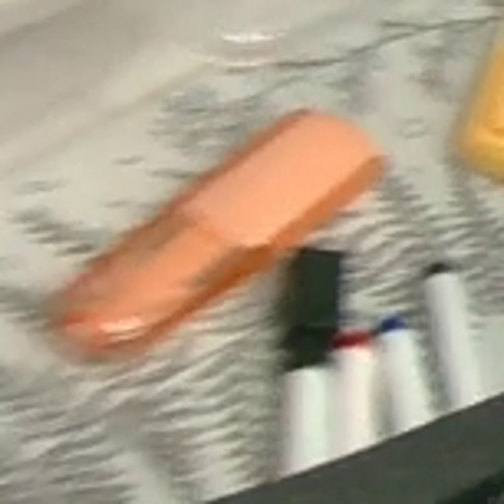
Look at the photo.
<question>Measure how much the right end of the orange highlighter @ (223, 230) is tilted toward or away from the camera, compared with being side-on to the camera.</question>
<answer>Away from the camera by 32°.</answer>
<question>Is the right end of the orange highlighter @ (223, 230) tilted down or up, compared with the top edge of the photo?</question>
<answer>Up.</answer>
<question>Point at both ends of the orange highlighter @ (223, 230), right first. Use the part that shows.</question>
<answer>(359, 129) and (69, 342)</answer>
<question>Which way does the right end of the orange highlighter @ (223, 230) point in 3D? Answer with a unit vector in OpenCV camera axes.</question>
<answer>[0.62, -0.58, 0.53]</answer>
